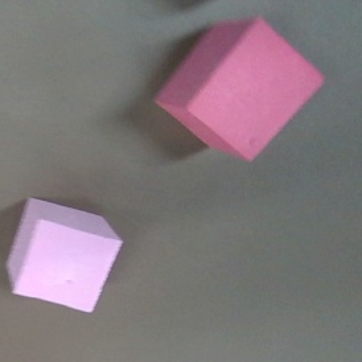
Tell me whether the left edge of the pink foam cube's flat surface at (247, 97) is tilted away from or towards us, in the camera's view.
Towards.
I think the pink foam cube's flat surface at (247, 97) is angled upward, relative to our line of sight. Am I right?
Nope.
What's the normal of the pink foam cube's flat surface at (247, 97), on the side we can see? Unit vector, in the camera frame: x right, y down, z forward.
[0.36, 0.25, -0.90]
